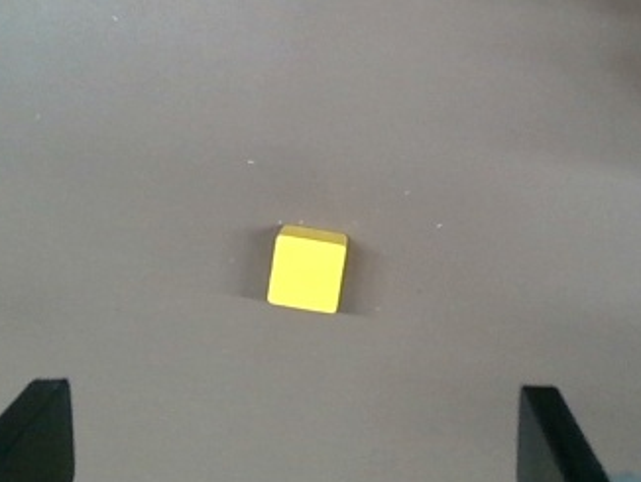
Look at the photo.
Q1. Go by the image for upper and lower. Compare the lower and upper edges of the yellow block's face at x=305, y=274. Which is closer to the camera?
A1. upper

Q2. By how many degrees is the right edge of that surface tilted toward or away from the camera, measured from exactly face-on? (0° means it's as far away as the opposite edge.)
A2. toward by 4 degrees

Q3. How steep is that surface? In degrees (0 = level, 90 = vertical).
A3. 2 degrees

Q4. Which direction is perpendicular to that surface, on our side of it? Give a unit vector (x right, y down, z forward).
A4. (-0.06, 0.16, -0.99)

